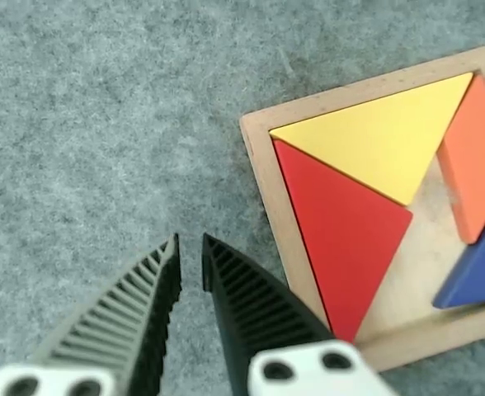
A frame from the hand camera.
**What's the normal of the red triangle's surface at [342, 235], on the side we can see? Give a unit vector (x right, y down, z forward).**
x=0.06, y=-0.11, z=-0.99

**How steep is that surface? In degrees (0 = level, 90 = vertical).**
1 degree.

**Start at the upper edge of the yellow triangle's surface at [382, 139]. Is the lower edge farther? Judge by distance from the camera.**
No.

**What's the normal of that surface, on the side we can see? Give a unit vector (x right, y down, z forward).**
x=0.07, y=-0.13, z=-0.99

